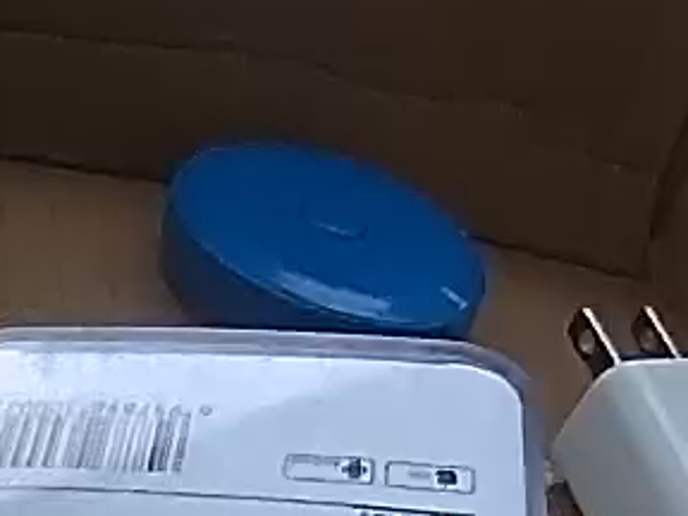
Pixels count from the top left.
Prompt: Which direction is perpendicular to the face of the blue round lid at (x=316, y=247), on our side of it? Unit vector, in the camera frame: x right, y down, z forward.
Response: [0.28, -0.79, -0.54]

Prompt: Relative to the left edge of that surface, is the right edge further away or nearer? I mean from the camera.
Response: further away

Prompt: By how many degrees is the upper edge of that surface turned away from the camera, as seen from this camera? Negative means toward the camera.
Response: 56

